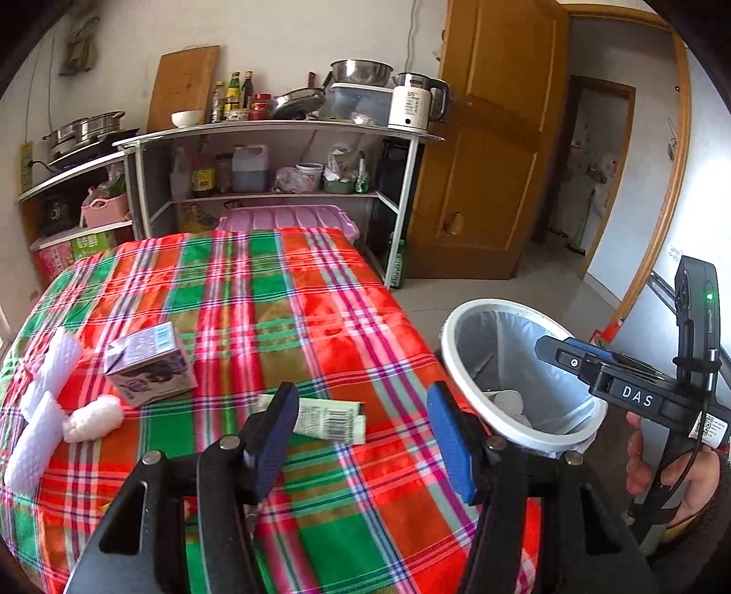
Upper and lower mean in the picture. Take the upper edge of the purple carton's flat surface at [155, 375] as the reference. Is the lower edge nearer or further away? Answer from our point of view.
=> Further away
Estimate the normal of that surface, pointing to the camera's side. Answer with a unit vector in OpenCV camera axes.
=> (0.53, 0.61, -0.58)
